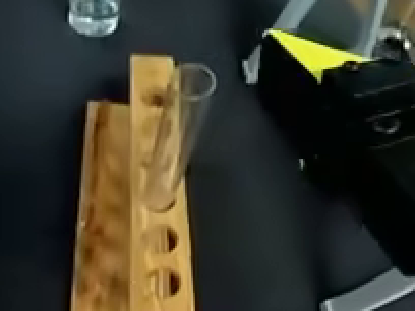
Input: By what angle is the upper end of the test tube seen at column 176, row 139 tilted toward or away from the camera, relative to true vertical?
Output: 5 degrees away from the camera
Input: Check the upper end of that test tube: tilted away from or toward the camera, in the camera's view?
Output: toward the camera
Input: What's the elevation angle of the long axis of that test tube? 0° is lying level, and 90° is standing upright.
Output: 85 degrees
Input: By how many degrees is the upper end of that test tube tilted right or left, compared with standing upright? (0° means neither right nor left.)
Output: 2 degrees left
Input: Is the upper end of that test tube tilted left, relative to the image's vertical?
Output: no
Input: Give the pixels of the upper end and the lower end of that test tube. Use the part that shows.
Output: column 198, row 65 and column 151, row 211
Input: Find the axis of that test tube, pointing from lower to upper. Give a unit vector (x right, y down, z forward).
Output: x=0.22, y=-0.59, z=-0.78
